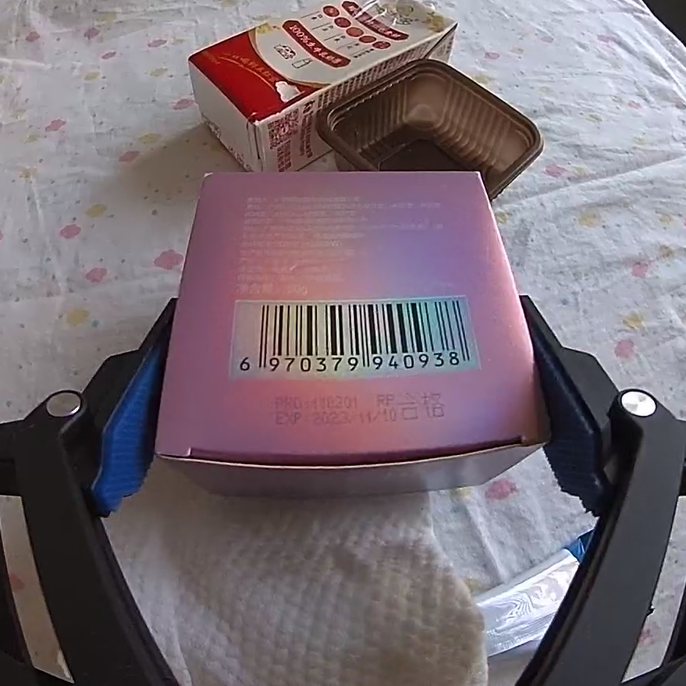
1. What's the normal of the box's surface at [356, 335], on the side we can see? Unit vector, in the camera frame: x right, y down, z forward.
x=0.02, y=-0.40, z=-0.92
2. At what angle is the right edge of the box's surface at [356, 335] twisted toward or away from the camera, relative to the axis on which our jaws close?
0 deg
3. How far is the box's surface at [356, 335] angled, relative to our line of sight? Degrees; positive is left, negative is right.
-2
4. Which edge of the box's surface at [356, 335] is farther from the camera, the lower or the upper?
Upper
